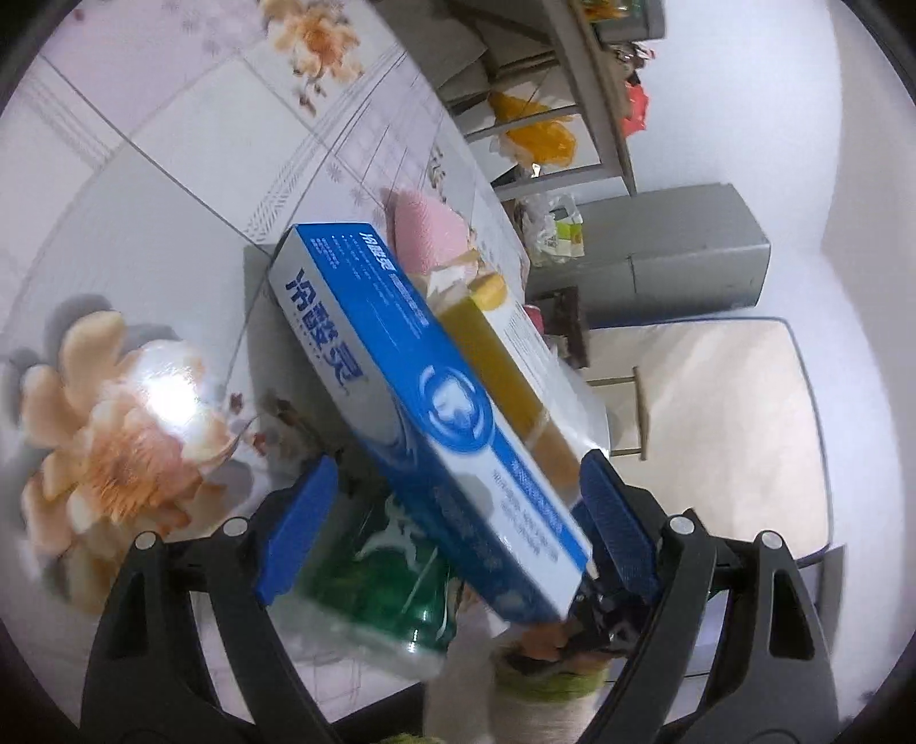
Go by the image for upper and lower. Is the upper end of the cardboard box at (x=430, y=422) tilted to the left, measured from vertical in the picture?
Yes.
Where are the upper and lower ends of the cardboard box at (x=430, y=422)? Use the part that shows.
(x=303, y=221) and (x=572, y=611)
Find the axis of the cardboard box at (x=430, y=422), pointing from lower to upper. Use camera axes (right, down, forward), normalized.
x=-0.57, y=-0.82, z=0.08
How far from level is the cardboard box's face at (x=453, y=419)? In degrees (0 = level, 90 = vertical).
28 degrees.
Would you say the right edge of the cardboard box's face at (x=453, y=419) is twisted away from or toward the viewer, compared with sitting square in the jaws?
Away from the viewer.
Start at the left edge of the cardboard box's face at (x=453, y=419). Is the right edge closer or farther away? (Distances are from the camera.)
Farther away.
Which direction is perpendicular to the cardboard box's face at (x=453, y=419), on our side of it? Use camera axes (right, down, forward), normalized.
x=0.62, y=-0.48, z=-0.63
